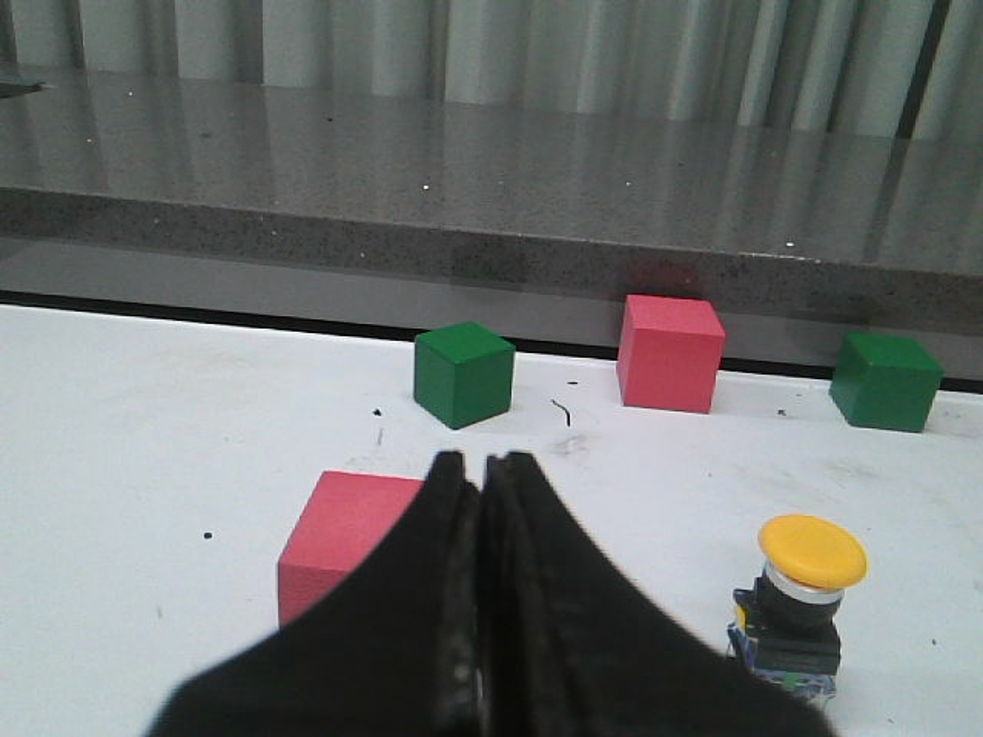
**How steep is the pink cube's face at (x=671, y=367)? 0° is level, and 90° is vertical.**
89°

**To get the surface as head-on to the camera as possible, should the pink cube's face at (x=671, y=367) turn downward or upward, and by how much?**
turn it upward by 28°

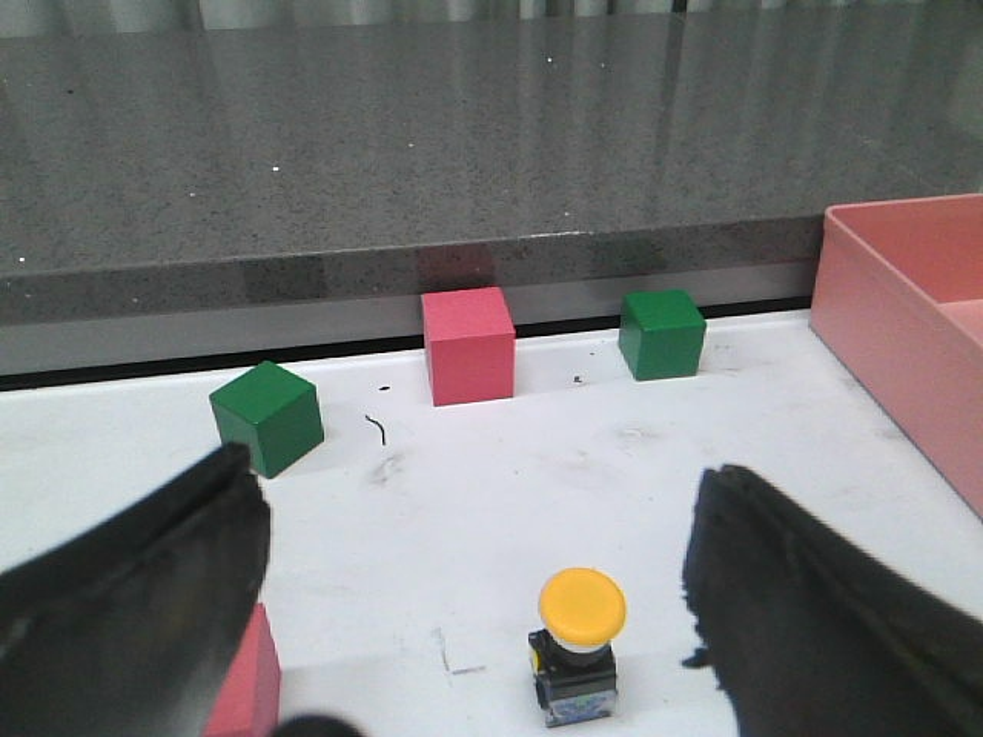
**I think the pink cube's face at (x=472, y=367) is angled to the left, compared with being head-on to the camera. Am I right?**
no

